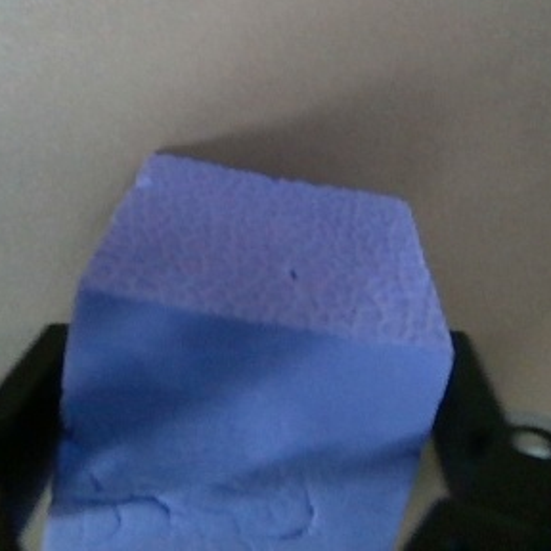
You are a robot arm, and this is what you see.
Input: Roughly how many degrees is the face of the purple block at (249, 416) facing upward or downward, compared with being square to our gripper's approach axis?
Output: Down by 9°.
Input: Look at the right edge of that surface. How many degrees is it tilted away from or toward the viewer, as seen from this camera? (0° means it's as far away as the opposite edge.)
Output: Toward by 4°.
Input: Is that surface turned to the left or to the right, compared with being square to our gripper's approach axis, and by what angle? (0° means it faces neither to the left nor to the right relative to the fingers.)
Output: 0°.
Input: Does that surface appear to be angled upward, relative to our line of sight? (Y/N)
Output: N
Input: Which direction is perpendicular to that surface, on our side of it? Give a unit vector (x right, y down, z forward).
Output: x=-0.03, y=0.45, z=-0.89
